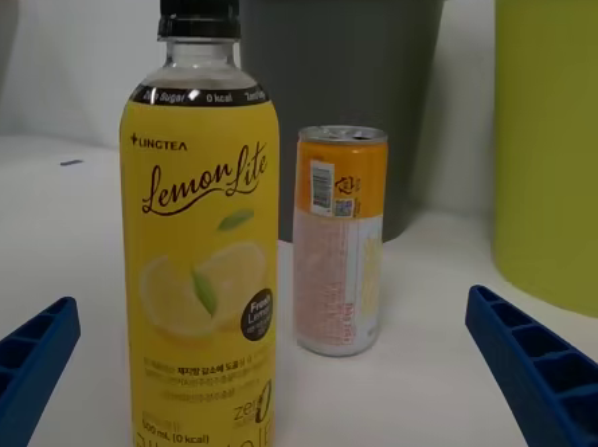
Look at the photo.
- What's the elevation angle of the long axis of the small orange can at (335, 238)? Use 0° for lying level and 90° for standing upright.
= 88 degrees
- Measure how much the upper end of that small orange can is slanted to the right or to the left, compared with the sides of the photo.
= 0 degrees
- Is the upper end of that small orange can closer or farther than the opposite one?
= closer
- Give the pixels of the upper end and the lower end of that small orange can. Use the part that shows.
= (336, 125) and (335, 356)
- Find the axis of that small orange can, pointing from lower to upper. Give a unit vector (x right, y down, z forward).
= (-0.01, -0.94, -0.34)
